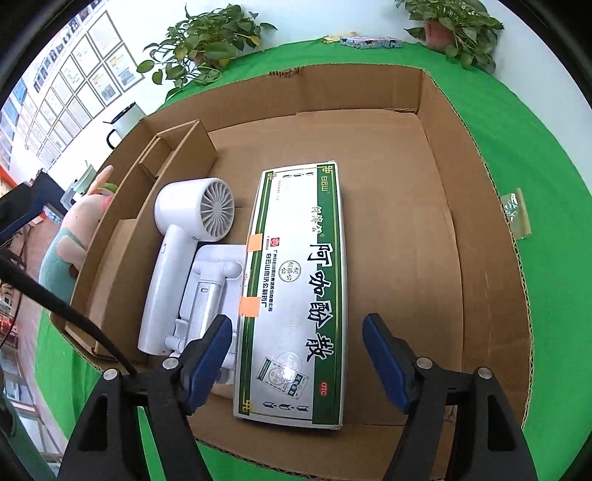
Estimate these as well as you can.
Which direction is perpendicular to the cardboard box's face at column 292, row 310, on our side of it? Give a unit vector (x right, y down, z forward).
(-0.21, -0.46, -0.86)

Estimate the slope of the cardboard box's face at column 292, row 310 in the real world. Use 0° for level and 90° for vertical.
1 degree

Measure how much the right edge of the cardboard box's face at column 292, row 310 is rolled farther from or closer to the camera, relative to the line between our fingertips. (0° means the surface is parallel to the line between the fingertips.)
13 degrees closer

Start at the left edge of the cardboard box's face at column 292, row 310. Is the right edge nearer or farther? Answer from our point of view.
nearer

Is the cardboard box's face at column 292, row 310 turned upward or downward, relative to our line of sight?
up

